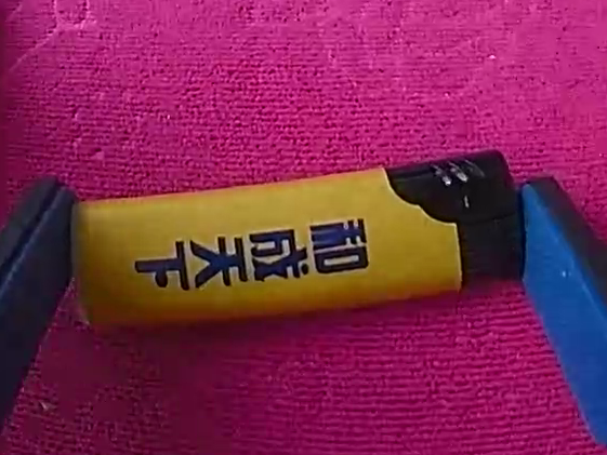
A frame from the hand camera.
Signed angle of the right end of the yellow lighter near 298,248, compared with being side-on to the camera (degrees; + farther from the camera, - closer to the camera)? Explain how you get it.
Ends: right 519,205; left 74,273
Axis, left to right (right, down, forward): x=0.99, y=-0.16, z=-0.01
Result: -1
